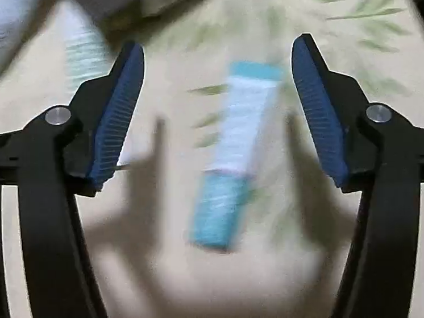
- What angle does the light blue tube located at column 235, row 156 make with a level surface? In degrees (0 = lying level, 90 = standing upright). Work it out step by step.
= Ends: lower column 206, row 248; upper column 261, row 62
Axis, upper to lower (right, down, forward): [-0.29, 0.92, -0.27]
Up: [0.02, -0.18, -0.98]
Result: 5 deg
